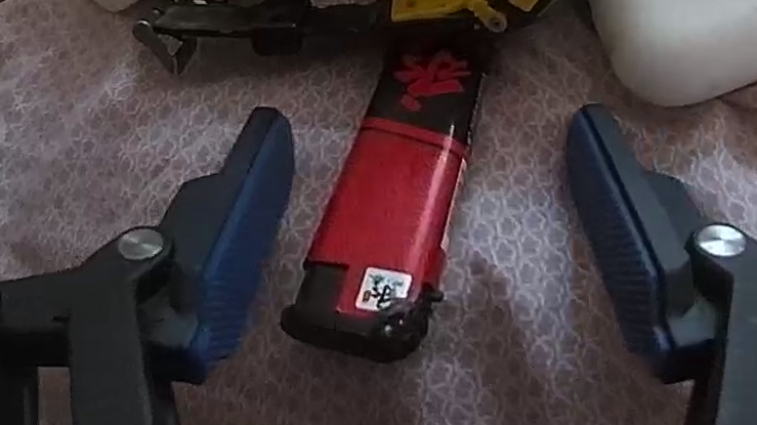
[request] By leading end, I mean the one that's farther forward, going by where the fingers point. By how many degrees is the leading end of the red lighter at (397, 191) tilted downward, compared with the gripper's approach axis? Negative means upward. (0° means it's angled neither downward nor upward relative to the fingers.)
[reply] -20
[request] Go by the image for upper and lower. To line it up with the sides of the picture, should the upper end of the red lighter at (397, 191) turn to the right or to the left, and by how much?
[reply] Turn it left by 15°
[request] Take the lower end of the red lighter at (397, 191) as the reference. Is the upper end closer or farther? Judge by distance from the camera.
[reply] Farther
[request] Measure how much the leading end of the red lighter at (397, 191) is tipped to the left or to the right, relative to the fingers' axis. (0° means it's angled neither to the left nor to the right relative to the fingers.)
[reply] Right by 11°
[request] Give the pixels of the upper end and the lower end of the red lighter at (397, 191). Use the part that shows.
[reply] (443, 24) and (351, 356)
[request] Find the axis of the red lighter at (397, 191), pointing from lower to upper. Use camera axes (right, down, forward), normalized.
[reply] (0.24, -0.83, 0.50)
